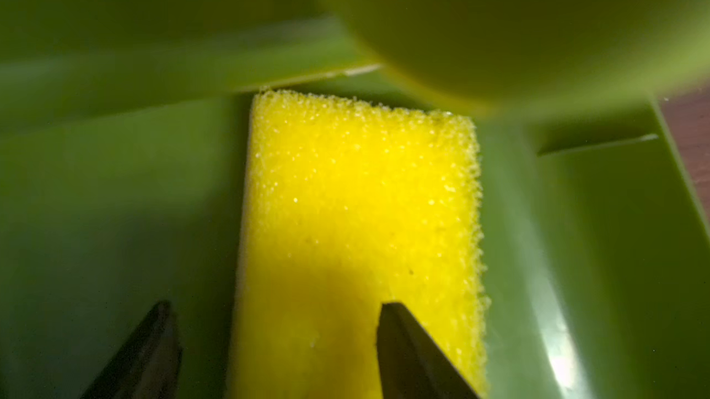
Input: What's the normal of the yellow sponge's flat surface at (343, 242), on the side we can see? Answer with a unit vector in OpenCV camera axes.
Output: (0.33, 0.06, -0.94)
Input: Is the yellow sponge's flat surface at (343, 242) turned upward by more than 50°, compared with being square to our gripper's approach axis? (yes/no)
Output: No.
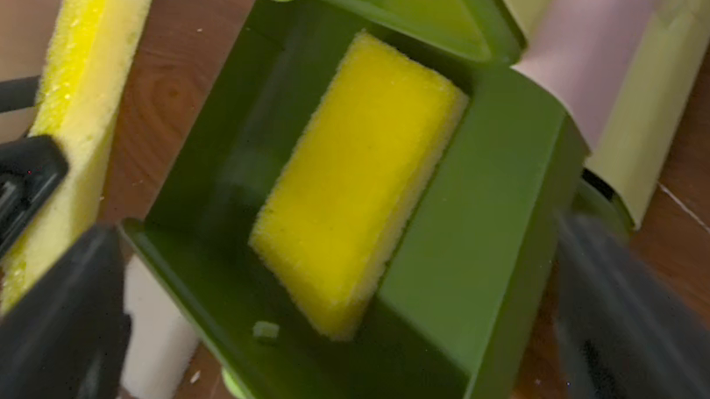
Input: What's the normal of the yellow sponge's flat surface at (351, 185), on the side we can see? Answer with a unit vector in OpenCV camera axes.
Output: (-0.39, -0.04, -0.92)
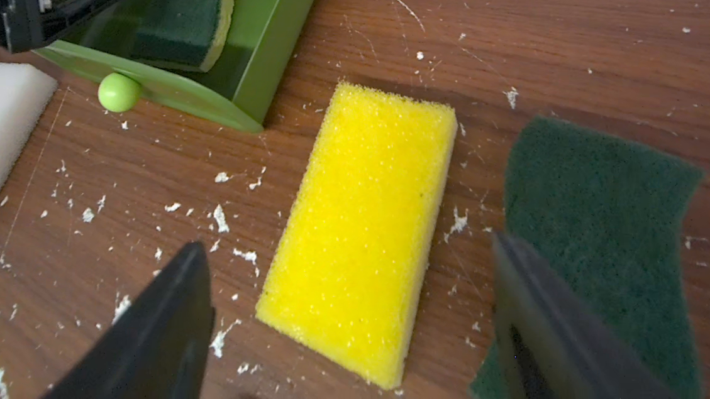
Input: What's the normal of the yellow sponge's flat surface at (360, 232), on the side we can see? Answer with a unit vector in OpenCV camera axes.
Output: (-0.23, -0.23, -0.95)
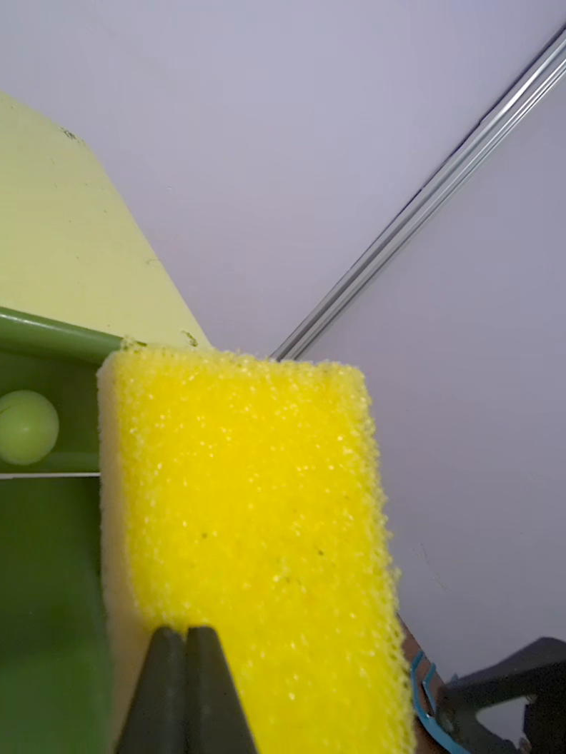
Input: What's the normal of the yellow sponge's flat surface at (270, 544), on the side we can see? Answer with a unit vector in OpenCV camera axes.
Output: (0.60, -0.25, -0.76)
